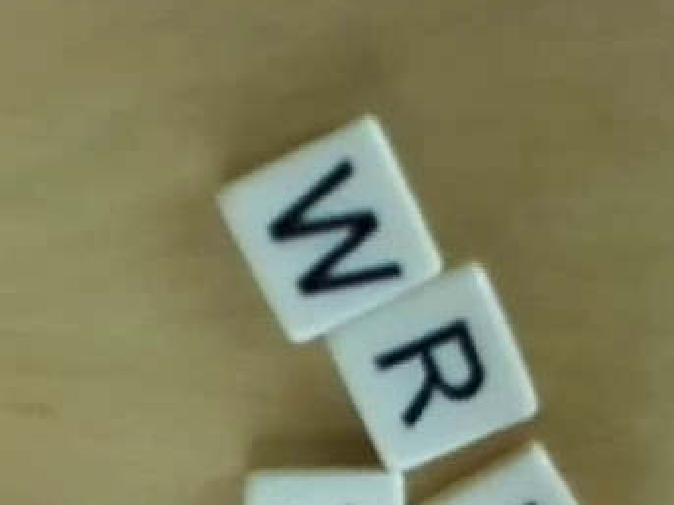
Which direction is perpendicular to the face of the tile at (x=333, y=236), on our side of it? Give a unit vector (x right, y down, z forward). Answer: x=0.02, y=0.24, z=-0.97
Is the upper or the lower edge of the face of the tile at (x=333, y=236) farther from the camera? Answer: lower
